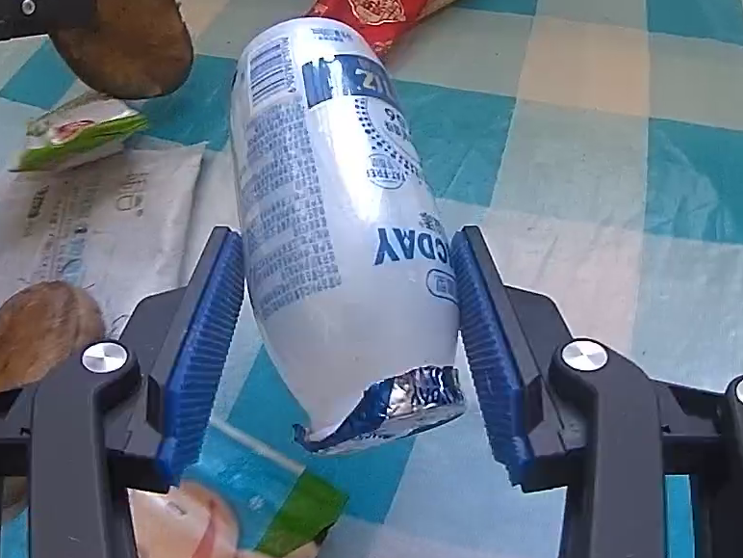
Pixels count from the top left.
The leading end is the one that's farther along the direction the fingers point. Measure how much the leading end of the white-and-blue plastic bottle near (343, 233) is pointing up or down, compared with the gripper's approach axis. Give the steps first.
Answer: Ends: upper (300, 17); lower (389, 445)
Axis, lower to upper (right, down, forward): x=-0.21, y=-0.93, z=0.30
Fingers: x=-0.03, y=-0.54, z=0.84
Result: 39 deg up
